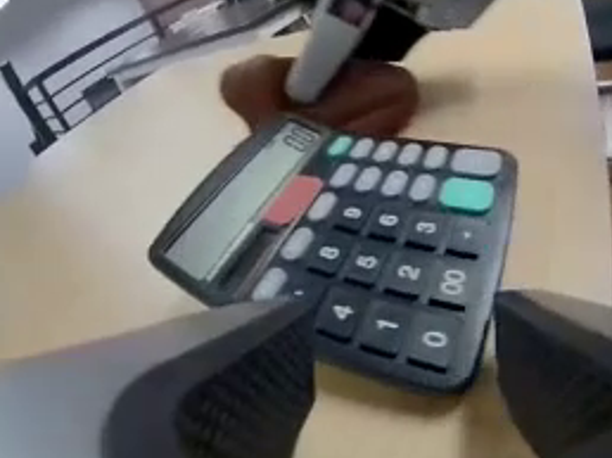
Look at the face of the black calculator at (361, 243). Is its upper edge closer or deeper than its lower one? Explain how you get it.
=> Normal (right, down, forward): (-0.31, -0.55, -0.78)
Result: deeper
